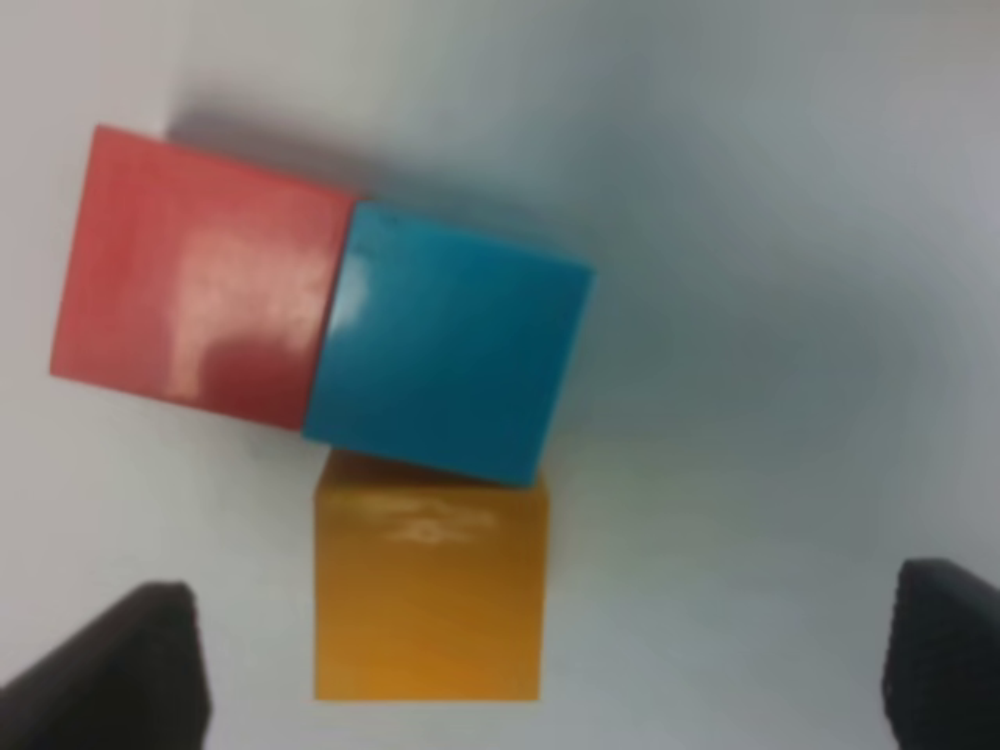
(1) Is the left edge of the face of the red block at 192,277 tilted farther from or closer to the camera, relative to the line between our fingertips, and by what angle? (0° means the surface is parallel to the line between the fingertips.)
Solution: Closer by 3 degrees
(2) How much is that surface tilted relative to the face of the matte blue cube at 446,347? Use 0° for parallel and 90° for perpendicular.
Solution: 1 degree
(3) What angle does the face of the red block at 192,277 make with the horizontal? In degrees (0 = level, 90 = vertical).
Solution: 2 degrees
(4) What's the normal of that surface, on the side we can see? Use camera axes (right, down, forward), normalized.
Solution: [0.08, 0.19, -0.98]
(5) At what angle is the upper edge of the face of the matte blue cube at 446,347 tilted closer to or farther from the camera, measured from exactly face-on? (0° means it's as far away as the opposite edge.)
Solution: Closer by 8 degrees
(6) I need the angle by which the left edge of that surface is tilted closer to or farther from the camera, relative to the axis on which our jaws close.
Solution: Closer by 3 degrees
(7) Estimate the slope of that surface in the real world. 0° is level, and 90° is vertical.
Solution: 3 degrees
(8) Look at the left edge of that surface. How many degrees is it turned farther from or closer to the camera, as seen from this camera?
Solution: Closer by 2 degrees
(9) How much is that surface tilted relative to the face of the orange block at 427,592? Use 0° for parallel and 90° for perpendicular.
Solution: 3 degrees
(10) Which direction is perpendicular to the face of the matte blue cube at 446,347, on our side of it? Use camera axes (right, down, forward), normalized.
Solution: [0.08, 0.17, -0.98]
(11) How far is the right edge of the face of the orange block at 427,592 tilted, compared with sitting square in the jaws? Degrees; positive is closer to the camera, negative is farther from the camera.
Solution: -1
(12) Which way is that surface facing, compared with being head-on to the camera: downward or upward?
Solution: Down
